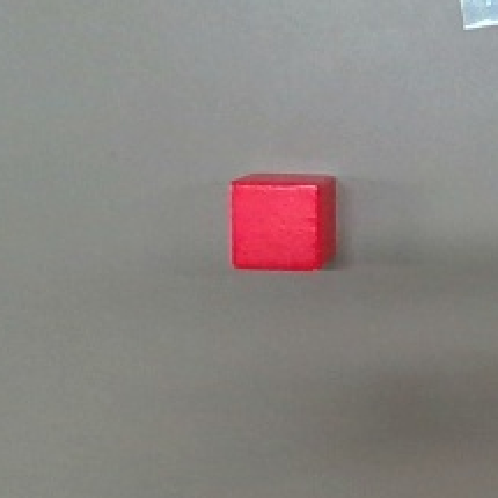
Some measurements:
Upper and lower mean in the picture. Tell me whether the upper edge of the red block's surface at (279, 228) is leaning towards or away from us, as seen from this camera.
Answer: Towards us.
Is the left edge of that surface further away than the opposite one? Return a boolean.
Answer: True
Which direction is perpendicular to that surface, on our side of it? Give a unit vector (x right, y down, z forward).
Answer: (-0.27, 0.20, -0.94)
